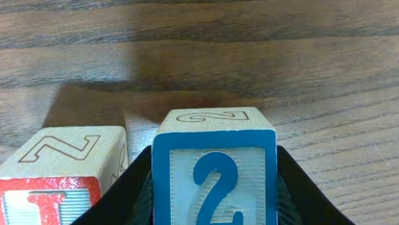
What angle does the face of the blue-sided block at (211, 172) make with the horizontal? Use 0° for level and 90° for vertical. 11°
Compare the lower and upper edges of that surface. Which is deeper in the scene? lower
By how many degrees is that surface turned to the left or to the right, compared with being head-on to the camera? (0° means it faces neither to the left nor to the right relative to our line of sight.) 3° right
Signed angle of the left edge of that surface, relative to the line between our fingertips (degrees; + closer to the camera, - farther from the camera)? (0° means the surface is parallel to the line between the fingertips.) 3
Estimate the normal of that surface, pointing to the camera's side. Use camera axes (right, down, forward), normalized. (0.01, 0.20, -0.98)
